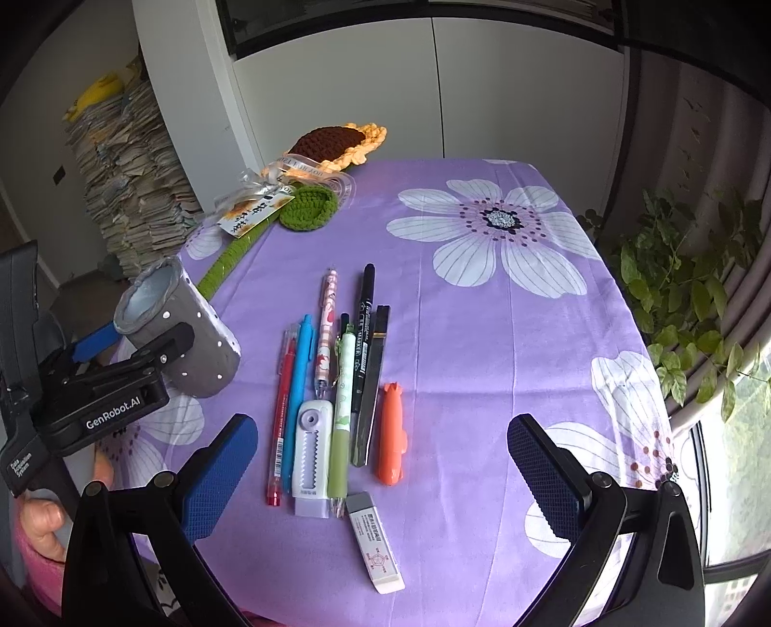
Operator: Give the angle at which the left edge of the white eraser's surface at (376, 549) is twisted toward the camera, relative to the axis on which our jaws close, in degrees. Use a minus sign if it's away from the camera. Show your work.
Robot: Normal (right, down, forward): [-0.09, -0.63, -0.77]
Line between the fingertips: [1.00, 0.00, 0.01]
Result: -5
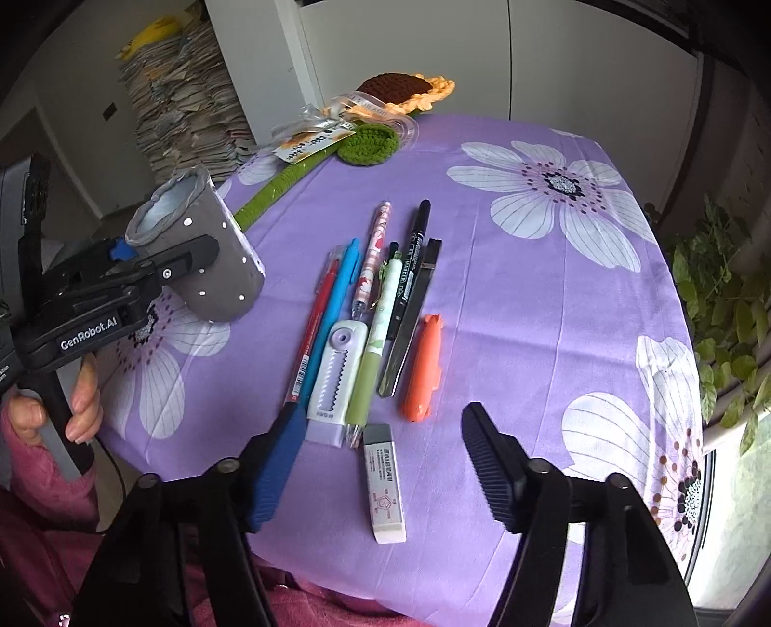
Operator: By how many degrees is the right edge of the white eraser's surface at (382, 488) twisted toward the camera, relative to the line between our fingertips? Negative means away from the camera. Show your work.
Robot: Normal (right, down, forward): [-0.12, -0.55, -0.83]
Line between the fingertips: [1.00, 0.00, 0.01]
Result: 7
